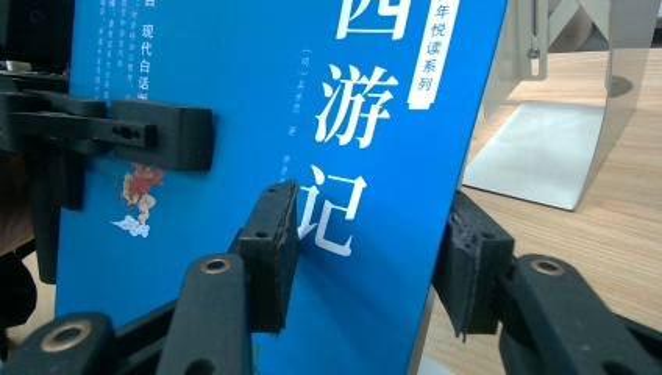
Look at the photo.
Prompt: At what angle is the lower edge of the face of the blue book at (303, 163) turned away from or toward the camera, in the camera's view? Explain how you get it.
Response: Normal (right, down, forward): [-0.41, 0.06, -0.91]
Result: 0 deg.

